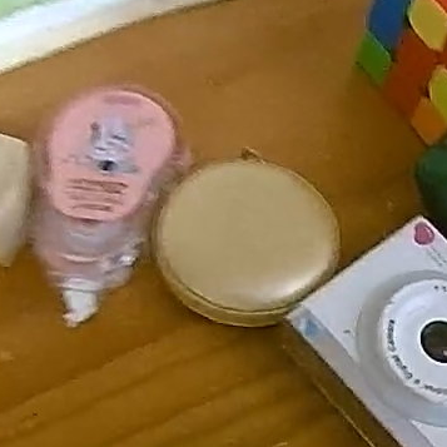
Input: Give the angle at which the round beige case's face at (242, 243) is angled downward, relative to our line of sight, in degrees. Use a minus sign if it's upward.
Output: -29
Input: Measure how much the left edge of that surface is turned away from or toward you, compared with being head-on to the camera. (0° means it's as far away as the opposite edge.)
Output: Toward by 6 degrees
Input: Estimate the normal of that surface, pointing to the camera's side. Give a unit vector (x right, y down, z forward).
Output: x=0.07, y=-0.50, z=-0.86
